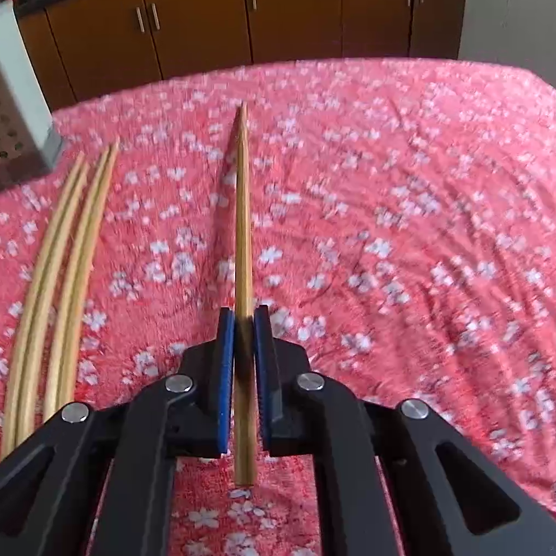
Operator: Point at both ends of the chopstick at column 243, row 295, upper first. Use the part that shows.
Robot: column 242, row 102 and column 244, row 485
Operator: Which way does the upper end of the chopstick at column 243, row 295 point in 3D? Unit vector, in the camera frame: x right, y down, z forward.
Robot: (-0.07, -0.82, 0.57)
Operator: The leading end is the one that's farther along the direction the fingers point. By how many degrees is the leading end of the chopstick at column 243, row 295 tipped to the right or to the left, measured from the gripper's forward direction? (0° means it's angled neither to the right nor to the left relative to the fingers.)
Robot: 0°
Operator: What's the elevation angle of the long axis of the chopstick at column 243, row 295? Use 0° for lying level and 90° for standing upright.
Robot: 1°
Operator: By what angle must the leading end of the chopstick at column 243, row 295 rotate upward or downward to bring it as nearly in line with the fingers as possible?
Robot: Turn it 32° down
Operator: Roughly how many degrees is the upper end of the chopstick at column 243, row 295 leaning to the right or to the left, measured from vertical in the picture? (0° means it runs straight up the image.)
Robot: 0°
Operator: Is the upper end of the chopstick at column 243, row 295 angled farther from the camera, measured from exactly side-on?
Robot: Yes
